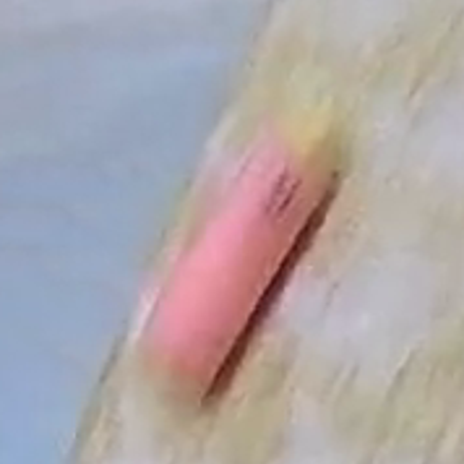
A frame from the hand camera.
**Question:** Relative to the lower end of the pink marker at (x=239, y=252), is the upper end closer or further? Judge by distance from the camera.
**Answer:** Further

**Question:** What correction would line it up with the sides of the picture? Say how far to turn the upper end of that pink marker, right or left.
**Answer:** Turn it 29 deg left

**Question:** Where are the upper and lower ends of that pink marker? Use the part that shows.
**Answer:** (x=320, y=115) and (x=163, y=392)

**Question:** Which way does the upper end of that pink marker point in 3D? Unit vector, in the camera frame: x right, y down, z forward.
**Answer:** [0.53, -0.77, 0.35]

